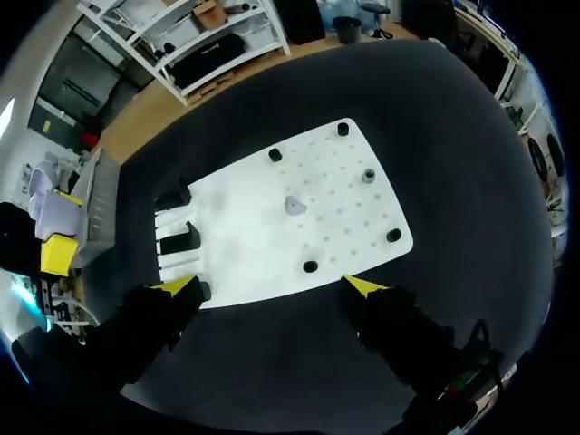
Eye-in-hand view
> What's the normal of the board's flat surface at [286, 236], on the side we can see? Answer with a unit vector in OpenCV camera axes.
[-0.24, -0.22, -0.95]
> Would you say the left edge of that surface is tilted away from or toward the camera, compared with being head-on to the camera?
away
